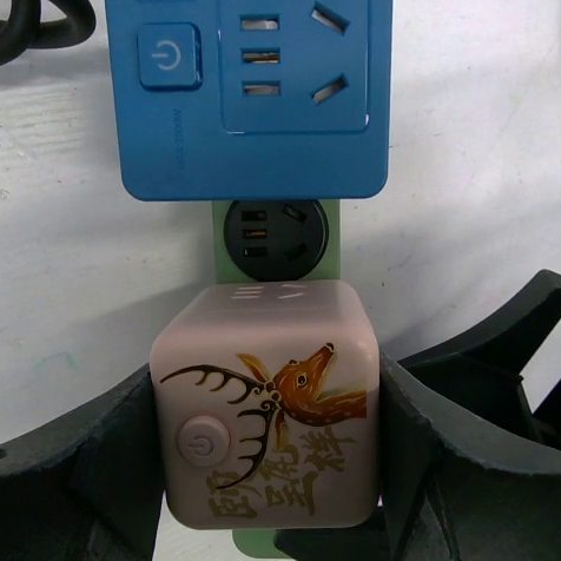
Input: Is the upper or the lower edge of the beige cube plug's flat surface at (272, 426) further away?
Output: the lower edge
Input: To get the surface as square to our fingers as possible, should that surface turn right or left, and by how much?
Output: turn it right by 2 deg
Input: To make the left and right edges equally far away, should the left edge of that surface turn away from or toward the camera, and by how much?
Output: turn it toward the camera by 4 deg
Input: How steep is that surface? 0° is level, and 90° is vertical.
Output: 27 deg
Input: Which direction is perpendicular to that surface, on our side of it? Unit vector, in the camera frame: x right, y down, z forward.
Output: [-0.05, 0.17, -0.98]
